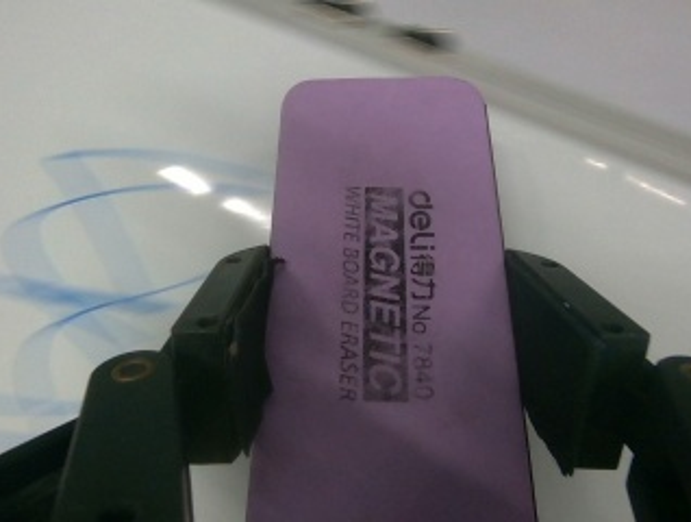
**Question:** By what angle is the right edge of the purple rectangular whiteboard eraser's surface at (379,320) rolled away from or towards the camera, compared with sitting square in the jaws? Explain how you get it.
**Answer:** Normal (right, down, forward): (-0.04, -0.34, -0.94)
Line between the fingertips: (1.00, 0.01, 0.02)
Result: towards the camera by 4 degrees

